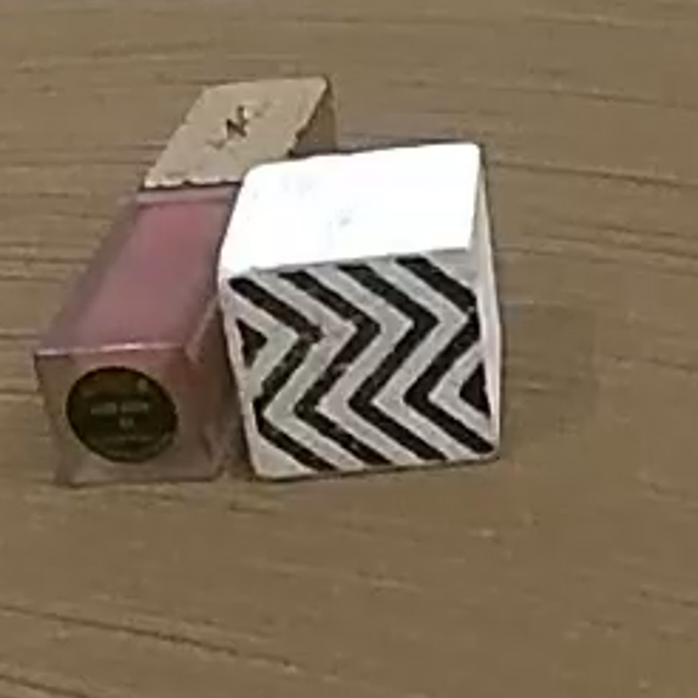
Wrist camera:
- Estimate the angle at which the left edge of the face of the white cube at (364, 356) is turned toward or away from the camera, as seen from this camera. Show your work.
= Normal (right, down, forward): [-0.08, 0.44, -0.90]
Result: away from the camera by 5°
